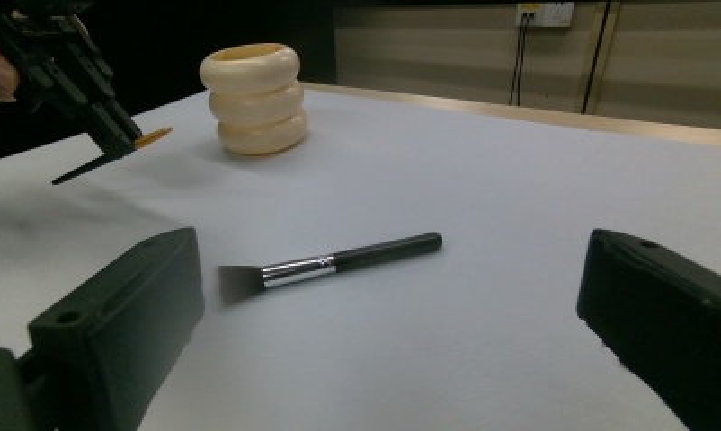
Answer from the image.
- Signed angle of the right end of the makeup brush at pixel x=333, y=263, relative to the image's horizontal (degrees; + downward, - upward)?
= -12
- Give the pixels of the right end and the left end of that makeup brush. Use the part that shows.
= x=441, y=240 and x=221, y=287
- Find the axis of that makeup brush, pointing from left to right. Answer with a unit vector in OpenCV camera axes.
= x=0.97, y=-0.20, z=0.14
